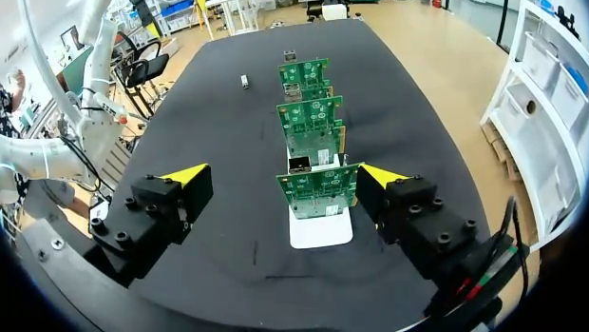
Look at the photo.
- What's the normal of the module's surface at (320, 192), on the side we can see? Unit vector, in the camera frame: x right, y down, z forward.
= [0.02, 0.87, -0.50]
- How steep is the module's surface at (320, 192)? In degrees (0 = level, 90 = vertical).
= 89°.
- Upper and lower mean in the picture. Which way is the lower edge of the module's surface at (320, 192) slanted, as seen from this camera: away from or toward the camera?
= Away.
